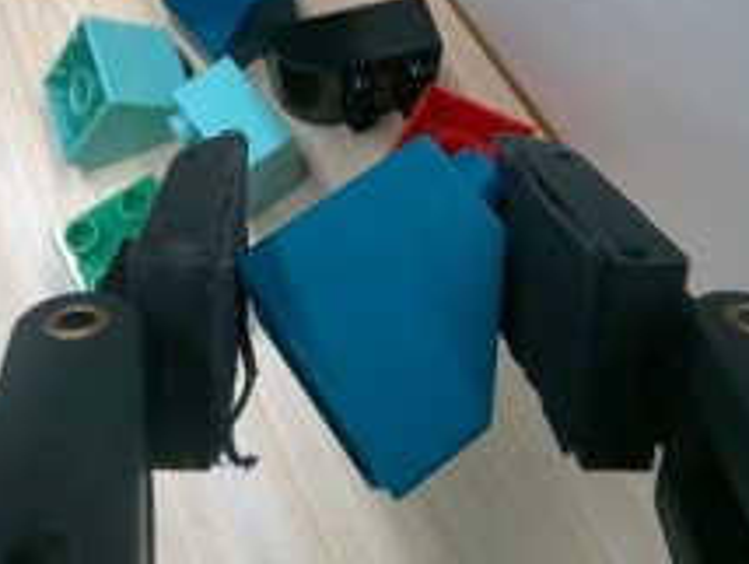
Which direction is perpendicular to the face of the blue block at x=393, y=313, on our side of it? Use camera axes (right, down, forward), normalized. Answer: [0.21, -0.02, -0.98]
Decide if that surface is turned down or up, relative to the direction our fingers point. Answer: Up
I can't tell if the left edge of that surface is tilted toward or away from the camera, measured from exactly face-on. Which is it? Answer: Toward
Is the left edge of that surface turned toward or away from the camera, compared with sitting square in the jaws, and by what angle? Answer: Toward by 6 degrees
